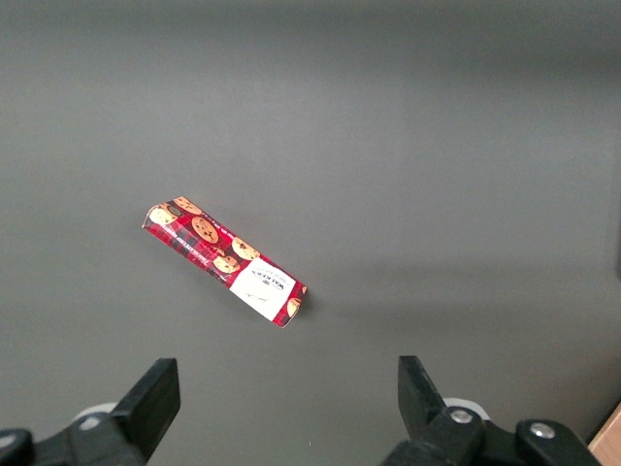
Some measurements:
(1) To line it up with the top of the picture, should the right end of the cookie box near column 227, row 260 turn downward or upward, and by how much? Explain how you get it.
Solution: Ends: right column 297, row 312; left column 154, row 204
Result: turn it up by 37°
